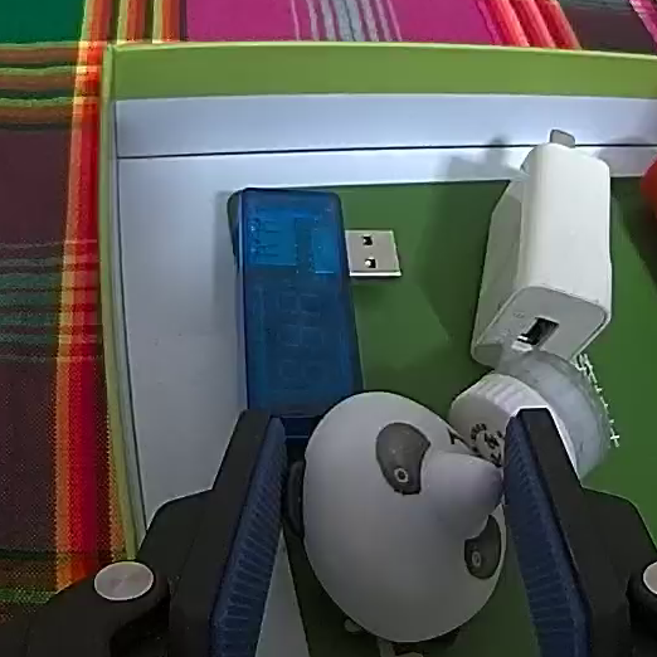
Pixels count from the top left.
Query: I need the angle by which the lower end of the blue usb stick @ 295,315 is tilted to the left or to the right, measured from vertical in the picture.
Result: right by 3 degrees
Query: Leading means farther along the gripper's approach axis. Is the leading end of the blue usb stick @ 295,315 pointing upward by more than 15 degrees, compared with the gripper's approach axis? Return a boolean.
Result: true
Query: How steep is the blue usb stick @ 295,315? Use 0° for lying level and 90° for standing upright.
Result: 0 degrees
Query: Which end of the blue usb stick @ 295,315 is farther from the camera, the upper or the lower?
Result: upper
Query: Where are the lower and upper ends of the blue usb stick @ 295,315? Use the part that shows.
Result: 304,445 and 289,185
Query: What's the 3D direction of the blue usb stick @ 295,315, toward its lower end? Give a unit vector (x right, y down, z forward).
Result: (0.07, 0.88, -0.48)
